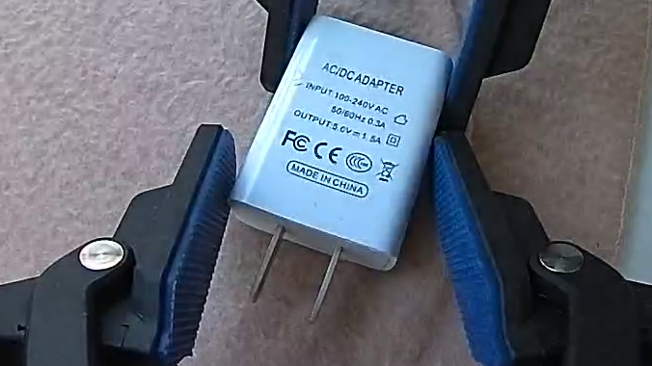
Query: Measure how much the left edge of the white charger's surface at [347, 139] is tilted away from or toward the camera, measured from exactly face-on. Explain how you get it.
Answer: Normal (right, down, forward): [0.05, -0.30, -0.95]
Result: 5° toward.
